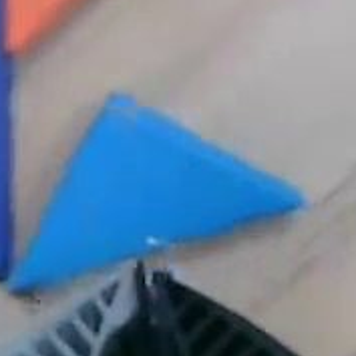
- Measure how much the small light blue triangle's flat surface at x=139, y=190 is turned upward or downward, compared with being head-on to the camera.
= downward by 12 degrees
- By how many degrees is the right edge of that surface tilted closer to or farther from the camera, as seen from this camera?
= closer to the camera by 5 degrees
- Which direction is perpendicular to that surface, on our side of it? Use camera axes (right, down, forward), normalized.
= [-0.05, 0.19, -0.98]
